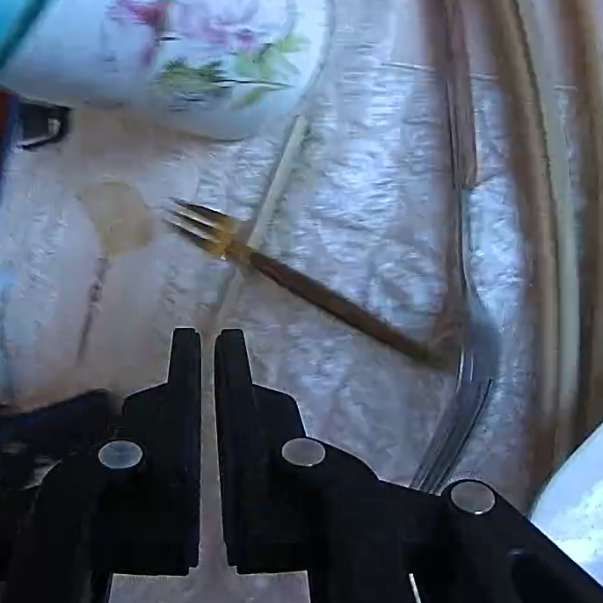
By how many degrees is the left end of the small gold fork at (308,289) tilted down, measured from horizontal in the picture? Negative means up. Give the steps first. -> Ends: left (168,208); right (448,369)
Result: -30
